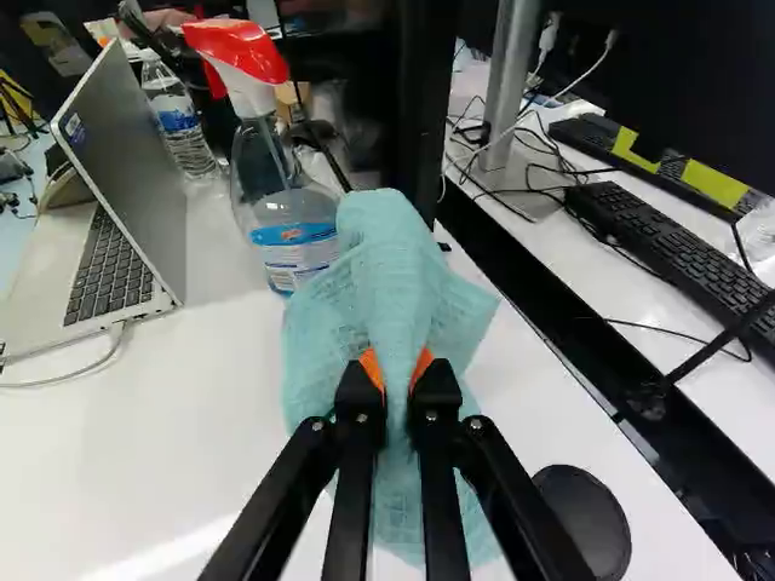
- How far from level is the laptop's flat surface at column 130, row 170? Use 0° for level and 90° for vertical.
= 82 degrees
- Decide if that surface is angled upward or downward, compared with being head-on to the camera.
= upward
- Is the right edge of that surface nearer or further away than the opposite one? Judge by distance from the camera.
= further away
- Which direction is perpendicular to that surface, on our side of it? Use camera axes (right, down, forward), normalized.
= (0.92, -0.22, 0.32)
